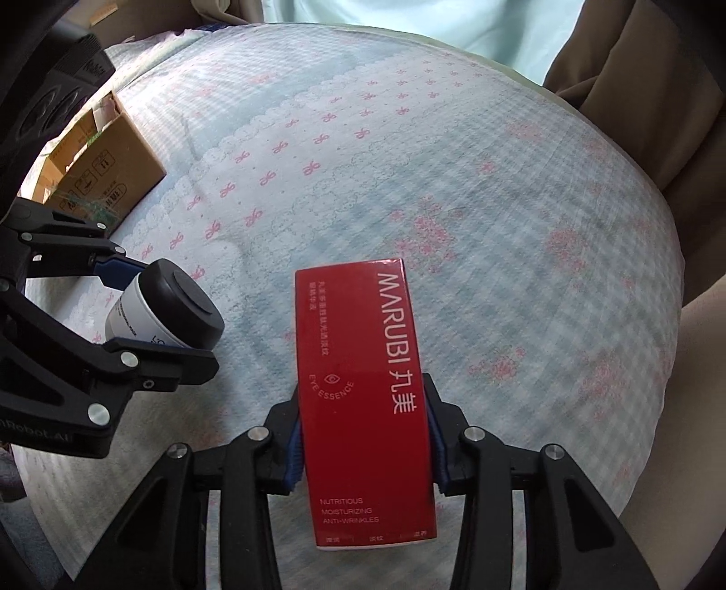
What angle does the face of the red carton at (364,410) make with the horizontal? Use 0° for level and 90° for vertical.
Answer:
2°
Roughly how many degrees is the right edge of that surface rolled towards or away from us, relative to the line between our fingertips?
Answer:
5° towards us
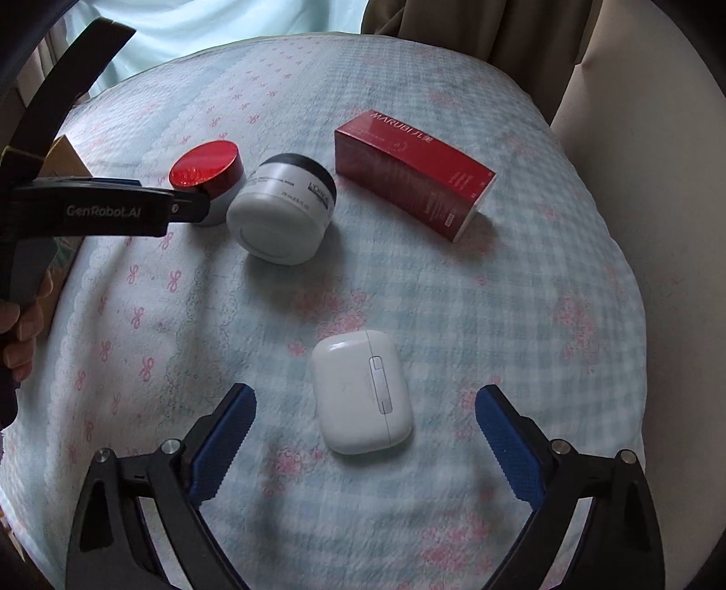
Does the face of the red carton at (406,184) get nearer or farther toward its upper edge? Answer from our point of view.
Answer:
nearer
